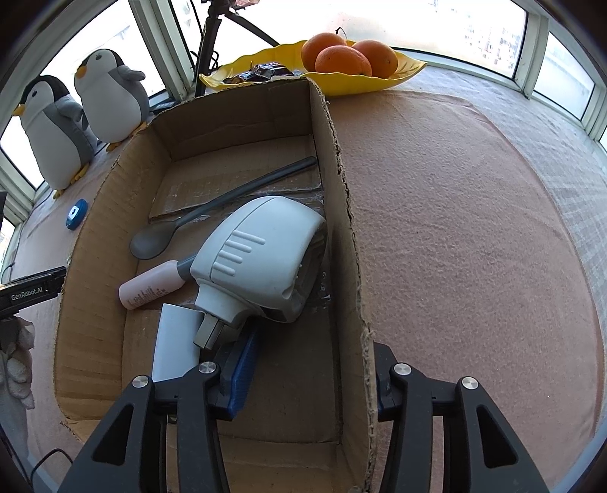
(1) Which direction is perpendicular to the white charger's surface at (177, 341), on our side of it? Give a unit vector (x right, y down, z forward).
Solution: x=0.04, y=-0.57, z=-0.82
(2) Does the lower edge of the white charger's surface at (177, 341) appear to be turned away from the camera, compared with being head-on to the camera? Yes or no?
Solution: no
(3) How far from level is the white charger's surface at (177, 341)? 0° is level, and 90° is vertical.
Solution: 10°
